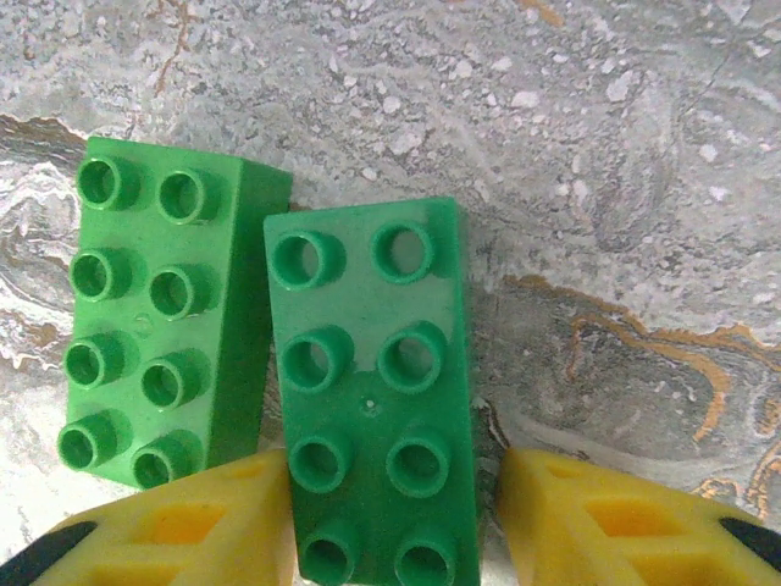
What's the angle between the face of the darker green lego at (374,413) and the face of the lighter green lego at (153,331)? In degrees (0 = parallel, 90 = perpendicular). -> 2°
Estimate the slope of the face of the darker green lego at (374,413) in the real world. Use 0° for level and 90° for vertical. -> 3°
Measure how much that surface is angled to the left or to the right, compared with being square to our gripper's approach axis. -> to the left by 10°
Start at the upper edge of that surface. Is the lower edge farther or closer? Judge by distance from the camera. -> farther
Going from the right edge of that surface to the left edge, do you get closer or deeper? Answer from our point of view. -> deeper
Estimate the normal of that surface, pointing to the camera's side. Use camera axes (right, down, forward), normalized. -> x=-0.19, y=0.12, z=-0.97
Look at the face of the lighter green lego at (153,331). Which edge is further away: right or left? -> the left edge
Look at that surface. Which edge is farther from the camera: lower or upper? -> the lower edge
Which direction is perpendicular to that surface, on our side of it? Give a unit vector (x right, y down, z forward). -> x=-0.23, y=0.11, z=-0.97
